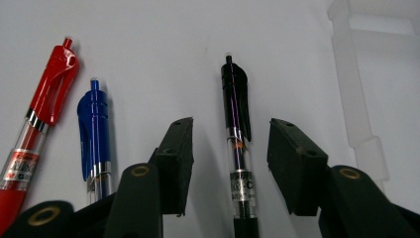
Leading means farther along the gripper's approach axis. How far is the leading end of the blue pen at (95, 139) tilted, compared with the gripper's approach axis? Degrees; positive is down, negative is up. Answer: -53
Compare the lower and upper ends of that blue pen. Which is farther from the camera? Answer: the upper end
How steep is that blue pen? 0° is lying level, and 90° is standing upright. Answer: 1°
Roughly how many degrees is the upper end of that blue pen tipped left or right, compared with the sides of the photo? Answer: left by 3°
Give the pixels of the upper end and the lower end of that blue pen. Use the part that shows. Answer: (92, 79) and (98, 201)
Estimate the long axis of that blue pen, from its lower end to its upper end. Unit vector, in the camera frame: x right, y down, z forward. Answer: (-0.23, -0.92, 0.33)
